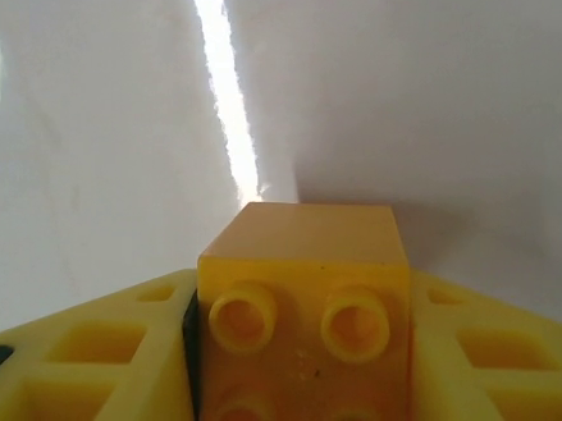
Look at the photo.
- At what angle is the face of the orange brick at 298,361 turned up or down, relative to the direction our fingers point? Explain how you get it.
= Normal (right, down, forward): (-0.12, 0.17, -0.98)
Fingers: (0.03, -0.61, 0.79)
Result: Up by 28°
